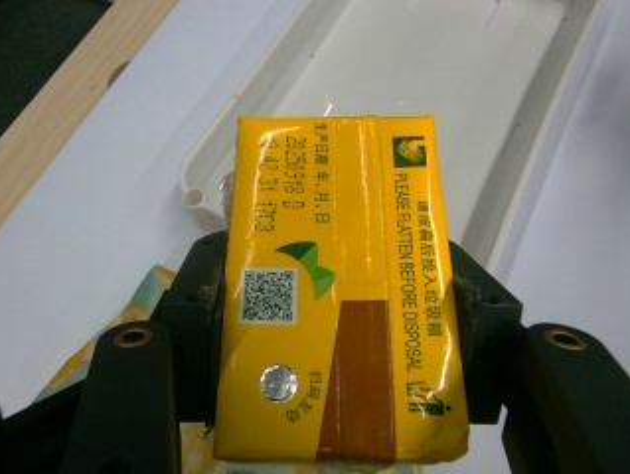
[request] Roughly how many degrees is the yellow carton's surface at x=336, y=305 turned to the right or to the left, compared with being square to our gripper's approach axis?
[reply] 2° to the left
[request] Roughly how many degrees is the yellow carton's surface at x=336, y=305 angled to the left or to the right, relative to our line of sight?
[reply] 5° to the right
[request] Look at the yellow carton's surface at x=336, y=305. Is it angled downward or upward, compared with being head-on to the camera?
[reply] upward
